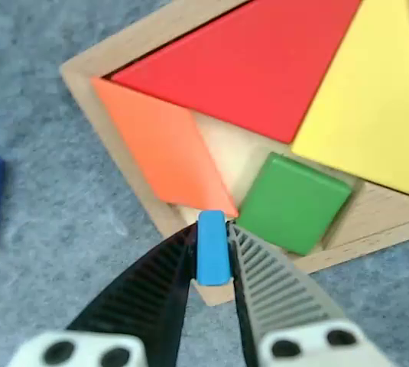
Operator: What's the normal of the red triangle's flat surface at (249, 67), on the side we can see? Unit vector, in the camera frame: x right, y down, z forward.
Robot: [-0.09, 0.42, -0.90]
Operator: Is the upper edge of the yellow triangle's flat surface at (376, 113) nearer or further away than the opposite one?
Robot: Nearer.
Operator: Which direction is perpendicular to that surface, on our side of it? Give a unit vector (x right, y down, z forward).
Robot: [-0.06, 0.43, -0.90]
